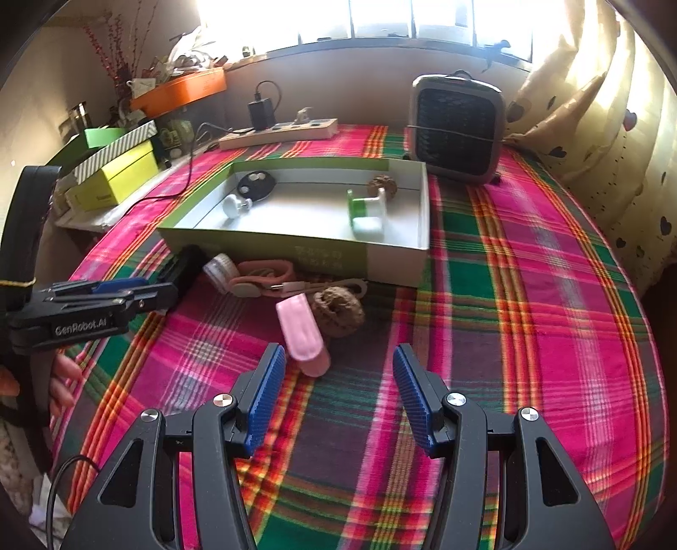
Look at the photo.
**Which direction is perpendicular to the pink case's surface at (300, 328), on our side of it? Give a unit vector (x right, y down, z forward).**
[-0.16, -0.67, -0.73]

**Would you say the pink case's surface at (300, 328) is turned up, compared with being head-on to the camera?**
yes

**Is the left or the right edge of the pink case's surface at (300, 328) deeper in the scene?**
left

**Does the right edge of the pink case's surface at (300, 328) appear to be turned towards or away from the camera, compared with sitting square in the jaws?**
towards

